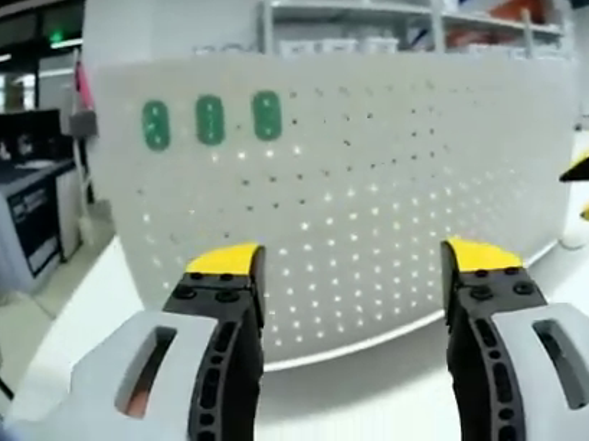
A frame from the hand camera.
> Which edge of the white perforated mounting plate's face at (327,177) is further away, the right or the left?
The right edge.
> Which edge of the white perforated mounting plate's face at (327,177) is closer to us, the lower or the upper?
The upper edge.
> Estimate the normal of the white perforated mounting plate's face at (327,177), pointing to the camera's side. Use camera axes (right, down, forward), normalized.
x=0.21, y=0.36, z=-0.91
